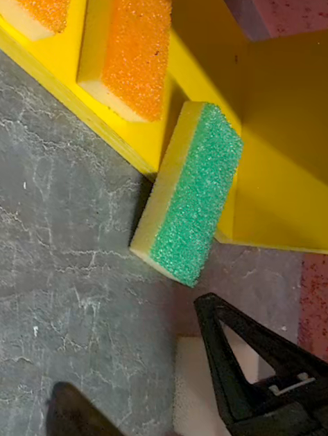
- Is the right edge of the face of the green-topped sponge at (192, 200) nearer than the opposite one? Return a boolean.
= False
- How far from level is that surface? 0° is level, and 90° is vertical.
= 9 deg
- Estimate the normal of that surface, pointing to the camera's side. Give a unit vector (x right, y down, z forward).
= x=0.87, y=0.12, z=-0.47
